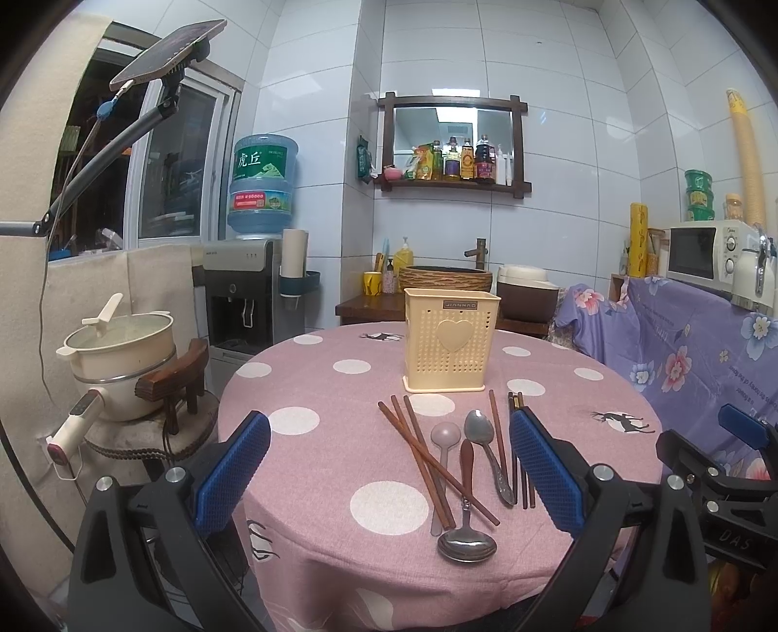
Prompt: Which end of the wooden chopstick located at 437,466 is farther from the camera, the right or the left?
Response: the left end

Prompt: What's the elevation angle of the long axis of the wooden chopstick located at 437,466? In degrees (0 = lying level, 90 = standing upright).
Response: 1 degree

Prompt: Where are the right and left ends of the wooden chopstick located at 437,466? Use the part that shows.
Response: 498,524 and 377,403

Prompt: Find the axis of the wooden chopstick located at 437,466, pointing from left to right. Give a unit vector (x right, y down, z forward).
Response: x=0.46, y=0.23, z=-0.86

